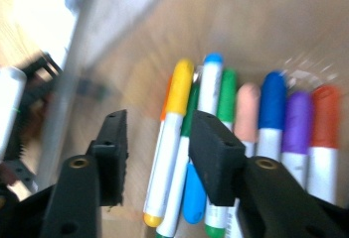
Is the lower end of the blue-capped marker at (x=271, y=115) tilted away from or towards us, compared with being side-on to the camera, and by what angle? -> towards by 12°
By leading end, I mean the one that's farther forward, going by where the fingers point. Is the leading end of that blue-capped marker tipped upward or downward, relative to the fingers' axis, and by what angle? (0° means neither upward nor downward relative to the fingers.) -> up by 65°
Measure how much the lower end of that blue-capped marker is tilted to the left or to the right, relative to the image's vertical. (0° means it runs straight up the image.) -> left by 5°
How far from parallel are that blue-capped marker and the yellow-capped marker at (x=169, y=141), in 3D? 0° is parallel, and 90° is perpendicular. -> 11°
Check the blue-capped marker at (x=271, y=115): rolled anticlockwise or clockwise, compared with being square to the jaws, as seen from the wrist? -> clockwise
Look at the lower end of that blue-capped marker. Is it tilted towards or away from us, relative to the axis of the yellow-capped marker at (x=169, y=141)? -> towards
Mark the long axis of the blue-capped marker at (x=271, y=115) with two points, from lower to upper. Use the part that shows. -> (x=268, y=159) and (x=275, y=71)
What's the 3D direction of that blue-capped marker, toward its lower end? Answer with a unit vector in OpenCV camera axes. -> (-0.14, 0.98, -0.16)
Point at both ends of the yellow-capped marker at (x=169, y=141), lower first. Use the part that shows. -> (x=151, y=226) and (x=185, y=59)
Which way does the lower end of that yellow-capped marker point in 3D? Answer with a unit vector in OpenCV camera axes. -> (-0.20, 0.98, 0.02)
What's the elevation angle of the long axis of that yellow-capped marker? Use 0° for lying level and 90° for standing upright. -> 9°
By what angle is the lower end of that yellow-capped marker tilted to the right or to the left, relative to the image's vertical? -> left by 12°
